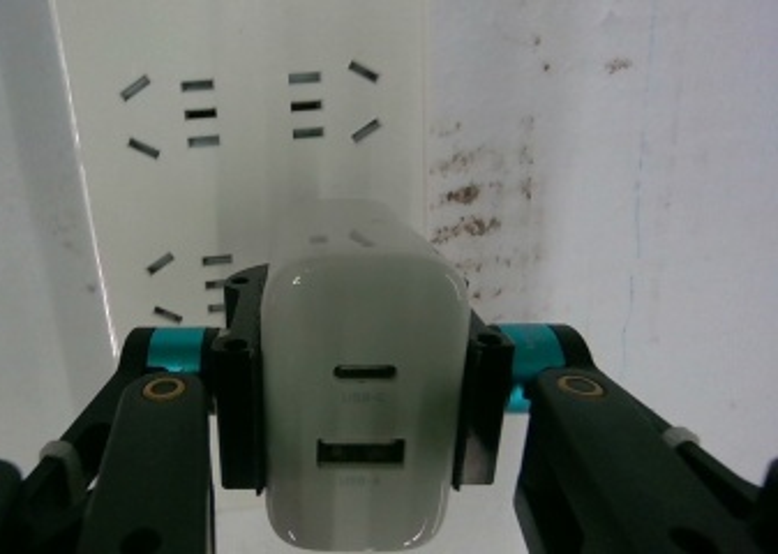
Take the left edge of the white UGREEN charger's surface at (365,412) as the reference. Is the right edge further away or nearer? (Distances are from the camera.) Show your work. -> Normal (right, down, forward): (0.21, 0.27, -0.94)
Result: further away
